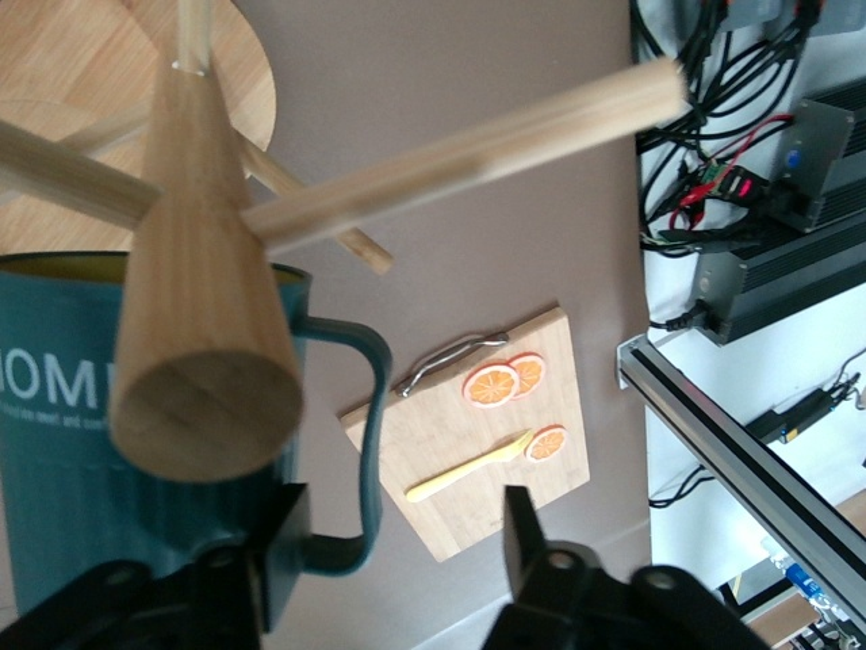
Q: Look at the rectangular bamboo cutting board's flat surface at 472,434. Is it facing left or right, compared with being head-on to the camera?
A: Right.
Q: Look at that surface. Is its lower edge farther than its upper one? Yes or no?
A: Yes.
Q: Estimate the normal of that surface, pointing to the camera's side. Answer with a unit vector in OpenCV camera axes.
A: x=0.36, y=0.58, z=-0.73
